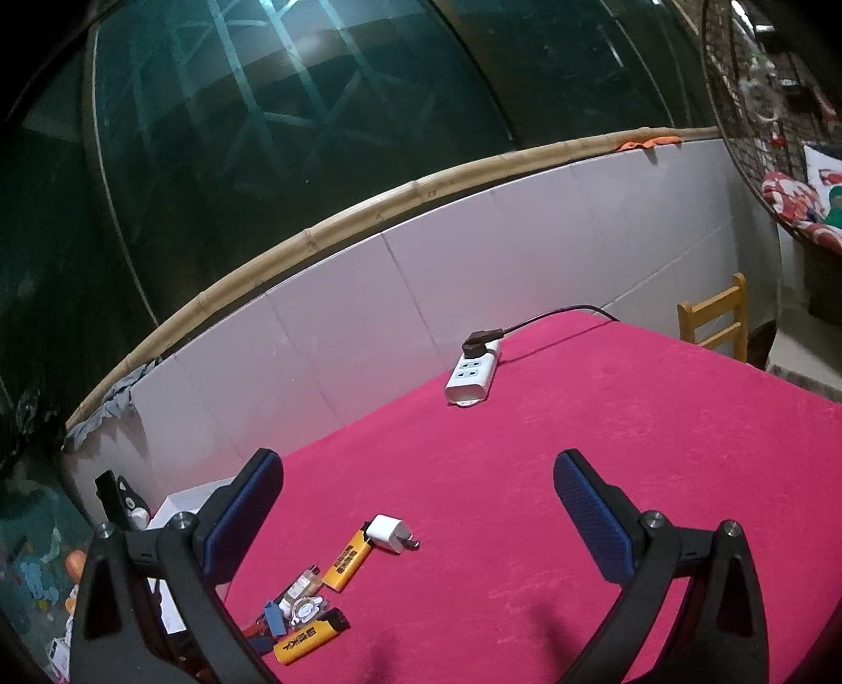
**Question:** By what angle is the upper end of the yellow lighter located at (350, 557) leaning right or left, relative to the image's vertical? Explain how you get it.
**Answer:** Ends: upper (371, 526); lower (330, 588)
Result: 33 deg right.

